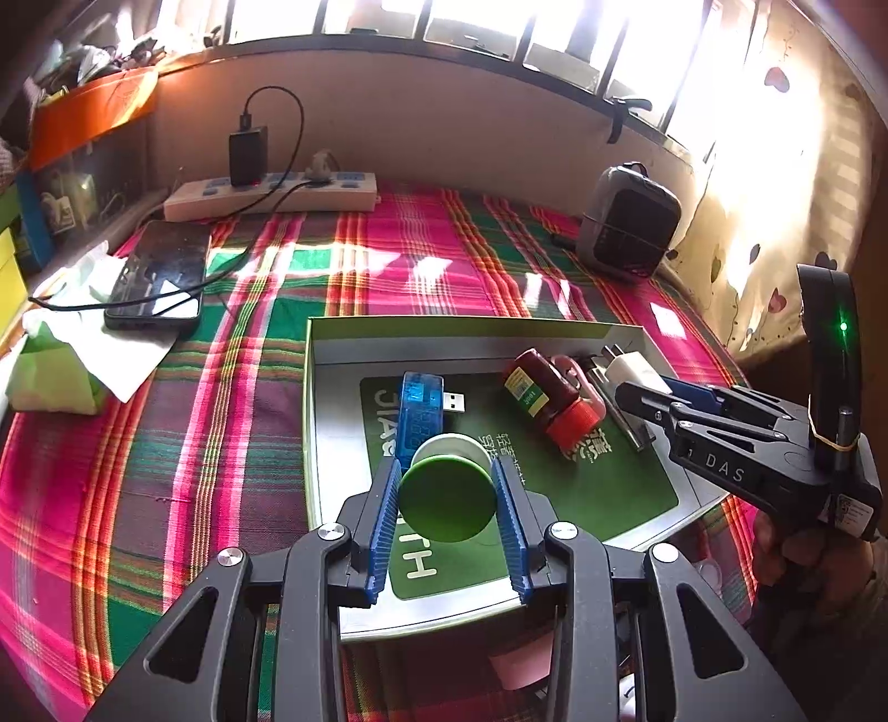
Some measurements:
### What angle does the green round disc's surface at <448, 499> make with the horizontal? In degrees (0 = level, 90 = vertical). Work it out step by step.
Normal (right, down, forward): [-0.12, 0.15, -0.98]
Up: [0.22, -0.67, -0.71]
Result: 56 deg

